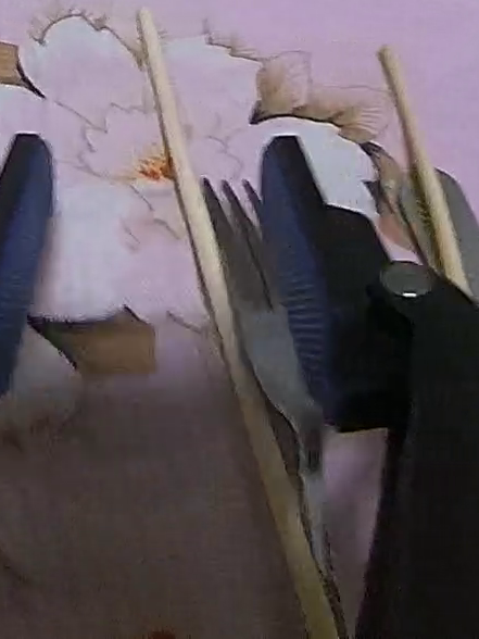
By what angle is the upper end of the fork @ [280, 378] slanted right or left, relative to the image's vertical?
17 deg left
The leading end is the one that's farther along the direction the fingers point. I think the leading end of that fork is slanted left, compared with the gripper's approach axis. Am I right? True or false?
True
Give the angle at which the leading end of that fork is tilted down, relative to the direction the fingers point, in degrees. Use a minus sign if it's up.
-31
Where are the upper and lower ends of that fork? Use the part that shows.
[219, 175] and [339, 575]
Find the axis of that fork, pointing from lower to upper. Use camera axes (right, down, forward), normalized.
[-0.27, -0.94, 0.22]
